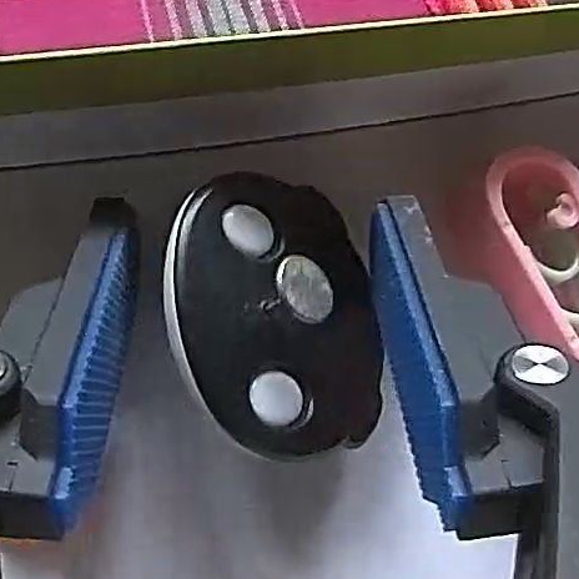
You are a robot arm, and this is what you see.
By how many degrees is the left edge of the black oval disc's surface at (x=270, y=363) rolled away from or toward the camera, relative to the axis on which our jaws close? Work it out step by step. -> Normal (right, down, forward): [0.57, -0.15, -0.81]
Line between the fingertips: [1.00, -0.01, 0.06]
Result: 31 degrees toward the camera
